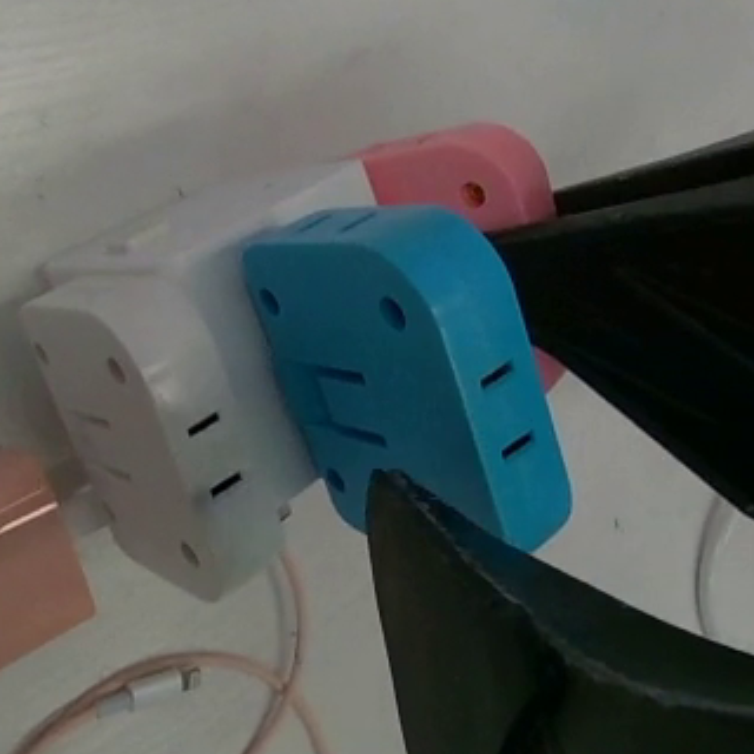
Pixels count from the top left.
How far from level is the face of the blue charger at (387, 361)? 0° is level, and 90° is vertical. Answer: 88°
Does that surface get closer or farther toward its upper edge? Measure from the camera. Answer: closer
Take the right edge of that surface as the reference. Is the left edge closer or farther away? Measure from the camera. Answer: farther away
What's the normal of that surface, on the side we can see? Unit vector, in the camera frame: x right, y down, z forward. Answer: [-0.71, 0.44, -0.54]
